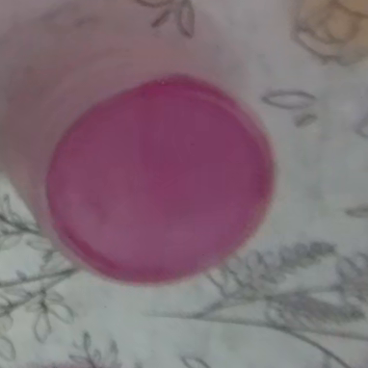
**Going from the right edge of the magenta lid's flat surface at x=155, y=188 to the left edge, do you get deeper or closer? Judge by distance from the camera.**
Closer

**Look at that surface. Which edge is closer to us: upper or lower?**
Upper

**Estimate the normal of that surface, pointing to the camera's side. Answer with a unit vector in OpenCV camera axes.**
[0.47, 0.49, -0.74]

